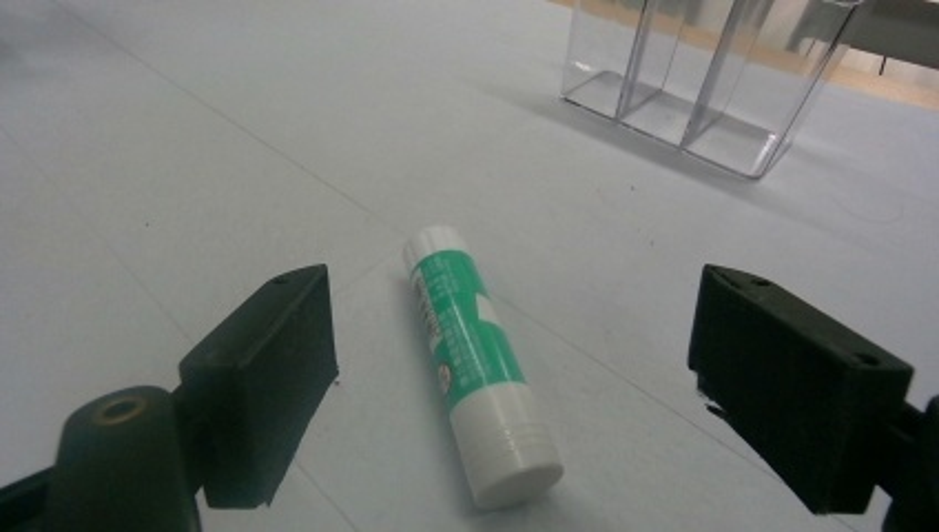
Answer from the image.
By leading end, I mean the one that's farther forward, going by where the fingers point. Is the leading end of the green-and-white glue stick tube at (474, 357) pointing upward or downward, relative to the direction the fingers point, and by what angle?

up by 30 deg

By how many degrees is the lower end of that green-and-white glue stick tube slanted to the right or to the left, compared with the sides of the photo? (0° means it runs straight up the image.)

right by 20 deg

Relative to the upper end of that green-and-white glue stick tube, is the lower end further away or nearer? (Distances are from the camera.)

nearer

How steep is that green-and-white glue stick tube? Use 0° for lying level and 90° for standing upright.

2 deg

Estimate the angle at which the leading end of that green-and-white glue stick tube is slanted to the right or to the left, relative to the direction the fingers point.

left by 20 deg

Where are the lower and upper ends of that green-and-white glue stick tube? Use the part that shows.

(526, 499) and (427, 229)

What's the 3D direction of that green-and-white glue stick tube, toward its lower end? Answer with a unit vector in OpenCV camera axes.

x=0.30, y=0.71, z=-0.63

